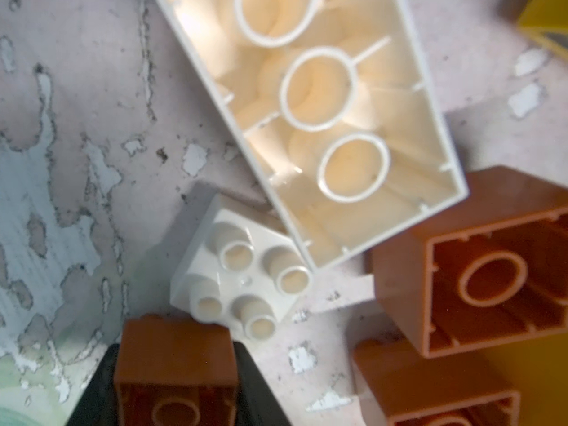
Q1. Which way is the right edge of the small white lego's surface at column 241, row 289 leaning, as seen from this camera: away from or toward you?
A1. away

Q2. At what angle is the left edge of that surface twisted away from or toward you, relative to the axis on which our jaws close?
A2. 4° away

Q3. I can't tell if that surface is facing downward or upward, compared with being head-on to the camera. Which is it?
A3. down

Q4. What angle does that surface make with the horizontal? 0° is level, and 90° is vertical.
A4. 3°

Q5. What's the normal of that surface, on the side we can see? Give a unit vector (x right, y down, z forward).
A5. [0.25, 0.45, -0.86]

